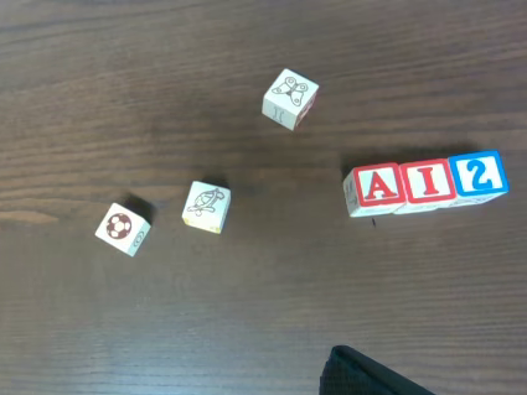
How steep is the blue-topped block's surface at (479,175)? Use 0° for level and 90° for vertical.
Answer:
1 degree
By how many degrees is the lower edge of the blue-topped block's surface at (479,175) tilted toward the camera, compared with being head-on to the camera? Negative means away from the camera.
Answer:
20
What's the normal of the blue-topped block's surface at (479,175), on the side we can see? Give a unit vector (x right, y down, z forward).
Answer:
[0.05, -0.27, -0.96]
